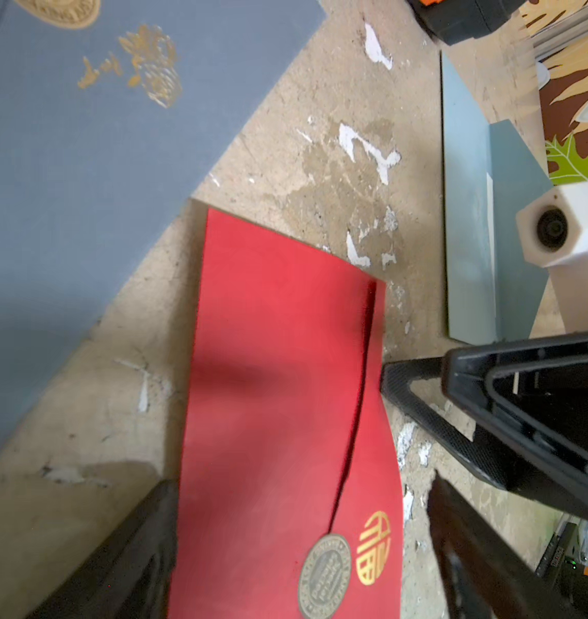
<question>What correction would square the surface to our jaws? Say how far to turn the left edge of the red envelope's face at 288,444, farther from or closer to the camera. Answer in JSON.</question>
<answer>{"turn": "farther", "degrees": 44}</answer>
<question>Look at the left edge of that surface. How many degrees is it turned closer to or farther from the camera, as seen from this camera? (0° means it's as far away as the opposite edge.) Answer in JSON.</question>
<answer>{"direction": "closer", "degrees": 41}</answer>
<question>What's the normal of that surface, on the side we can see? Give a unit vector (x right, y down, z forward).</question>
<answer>(0.66, -0.11, -0.74)</answer>
